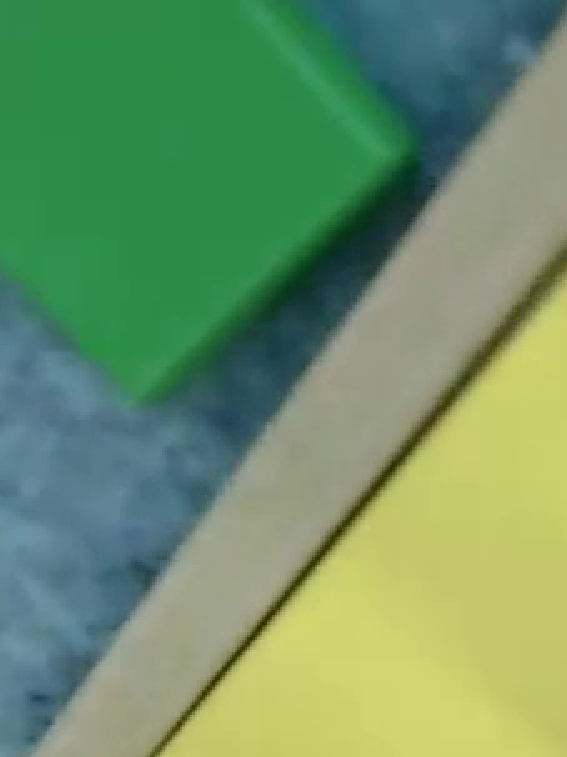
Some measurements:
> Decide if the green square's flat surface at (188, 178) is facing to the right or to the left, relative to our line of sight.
left
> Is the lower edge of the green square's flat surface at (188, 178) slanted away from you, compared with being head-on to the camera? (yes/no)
yes
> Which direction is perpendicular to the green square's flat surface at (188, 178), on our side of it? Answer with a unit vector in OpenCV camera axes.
(-0.39, 0.27, -0.88)
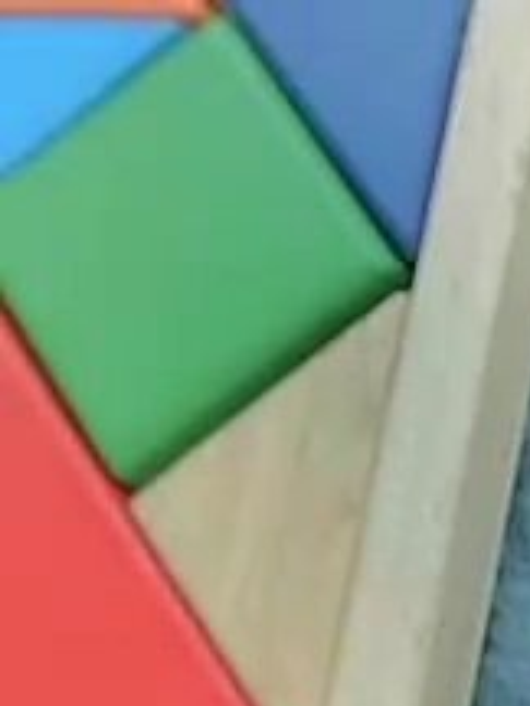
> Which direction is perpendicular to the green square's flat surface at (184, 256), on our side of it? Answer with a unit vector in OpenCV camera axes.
(-0.54, -0.37, -0.75)
